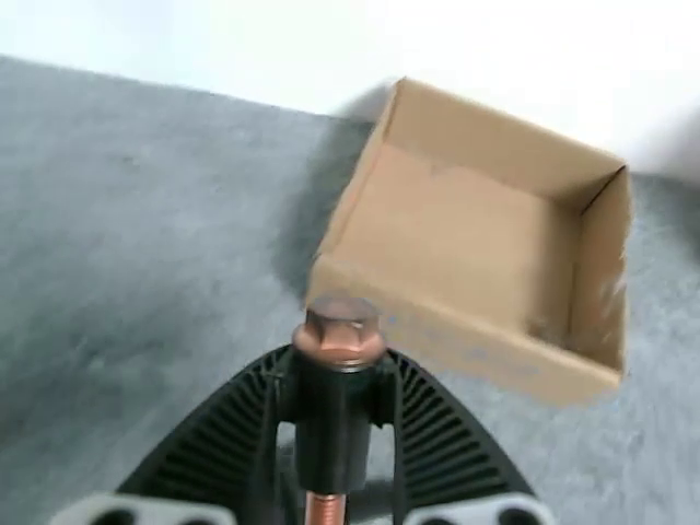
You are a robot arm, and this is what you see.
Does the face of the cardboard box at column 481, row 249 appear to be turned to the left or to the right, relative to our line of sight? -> right
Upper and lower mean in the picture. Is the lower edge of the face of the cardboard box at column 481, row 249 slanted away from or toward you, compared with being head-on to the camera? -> toward
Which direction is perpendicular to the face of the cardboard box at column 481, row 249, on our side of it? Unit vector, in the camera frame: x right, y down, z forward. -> x=0.17, y=-0.54, z=-0.83
